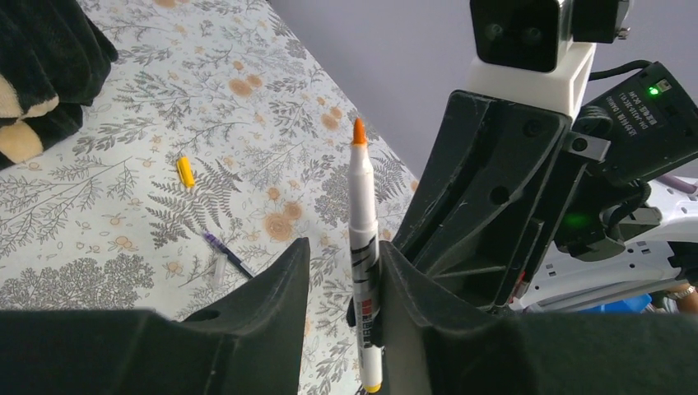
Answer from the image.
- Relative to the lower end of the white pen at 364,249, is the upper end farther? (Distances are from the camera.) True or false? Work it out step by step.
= Ends: upper 359,118; lower 369,393
Axis, lower to upper (right, down, forward): (-0.05, -0.86, -0.50)
Result: false
